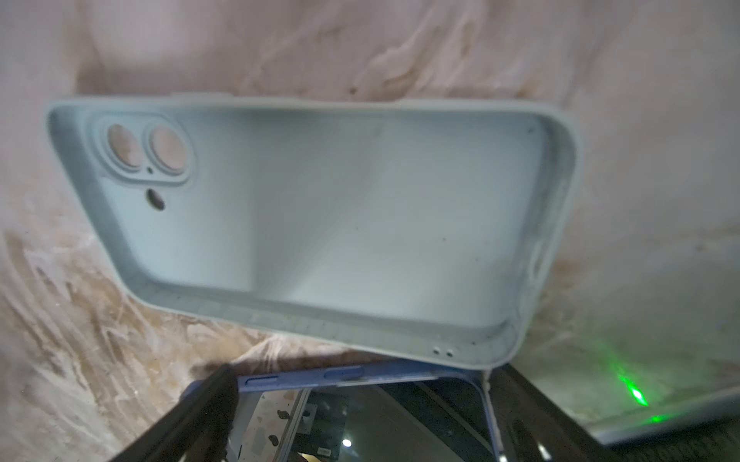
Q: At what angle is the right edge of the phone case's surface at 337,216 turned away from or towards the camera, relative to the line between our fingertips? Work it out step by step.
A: Normal (right, down, forward): x=-0.19, y=0.42, z=-0.89
Line between the fingertips: x=1.00, y=0.00, z=0.03
Result: towards the camera by 13°
